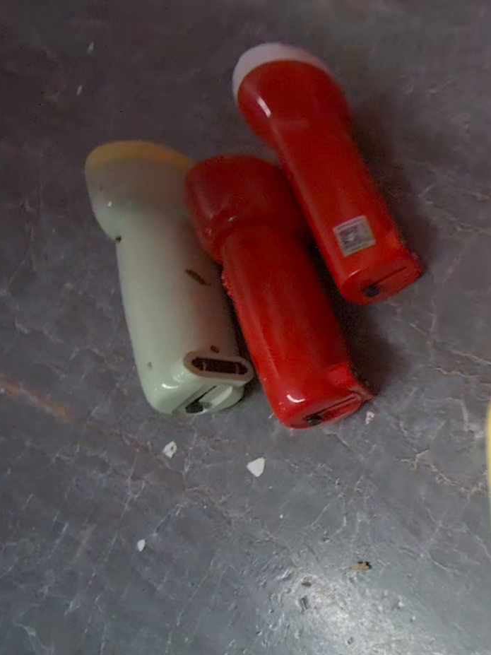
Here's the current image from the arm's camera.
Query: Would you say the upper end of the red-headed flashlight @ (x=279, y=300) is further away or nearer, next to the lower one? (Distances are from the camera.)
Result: Further away
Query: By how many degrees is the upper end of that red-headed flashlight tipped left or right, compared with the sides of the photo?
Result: Left by 20°
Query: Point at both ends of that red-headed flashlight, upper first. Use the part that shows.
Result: (x=226, y=156) and (x=325, y=422)
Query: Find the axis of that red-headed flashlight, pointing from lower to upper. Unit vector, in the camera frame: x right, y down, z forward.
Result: x=-0.22, y=-0.83, z=0.52
